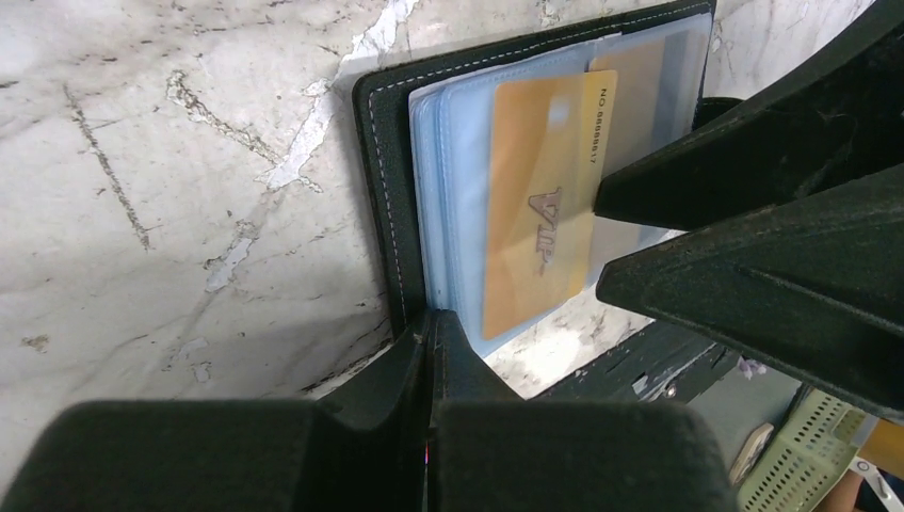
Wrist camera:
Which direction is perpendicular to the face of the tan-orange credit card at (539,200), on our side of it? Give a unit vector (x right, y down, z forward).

(0.60, 0.38, -0.70)

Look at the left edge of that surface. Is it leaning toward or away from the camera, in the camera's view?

Toward

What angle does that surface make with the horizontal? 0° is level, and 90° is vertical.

1°

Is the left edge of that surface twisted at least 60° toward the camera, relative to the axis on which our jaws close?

No

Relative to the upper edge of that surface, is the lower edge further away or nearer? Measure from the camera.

Further away

